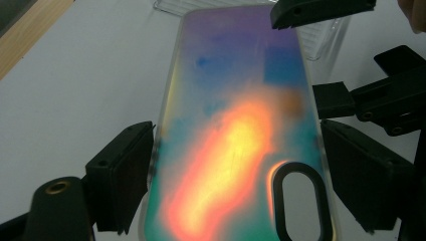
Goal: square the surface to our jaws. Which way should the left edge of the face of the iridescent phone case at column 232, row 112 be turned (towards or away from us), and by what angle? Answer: Turn it 5° towards us
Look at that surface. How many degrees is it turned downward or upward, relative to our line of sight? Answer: 30° upward
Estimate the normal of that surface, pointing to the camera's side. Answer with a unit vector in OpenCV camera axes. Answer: (-0.08, -0.47, -0.88)
